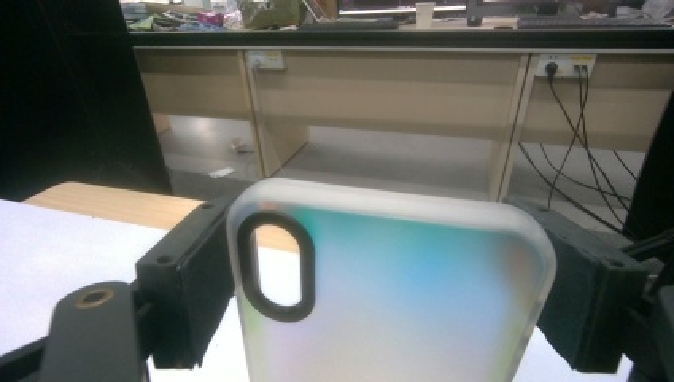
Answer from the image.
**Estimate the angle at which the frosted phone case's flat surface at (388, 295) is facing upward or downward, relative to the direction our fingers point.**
down by 5 degrees

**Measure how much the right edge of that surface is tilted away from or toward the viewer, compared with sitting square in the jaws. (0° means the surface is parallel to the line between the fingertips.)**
toward by 9 degrees

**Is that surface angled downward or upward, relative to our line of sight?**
down

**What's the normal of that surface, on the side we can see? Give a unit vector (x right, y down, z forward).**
(-0.15, 0.38, -0.91)

